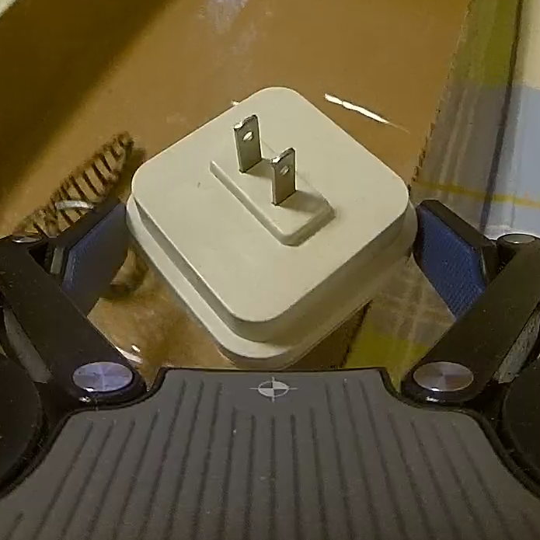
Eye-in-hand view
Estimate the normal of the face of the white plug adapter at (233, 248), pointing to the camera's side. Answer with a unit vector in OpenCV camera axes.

x=-0.06, y=-0.41, z=-0.91

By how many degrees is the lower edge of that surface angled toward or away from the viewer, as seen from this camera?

27° toward the viewer

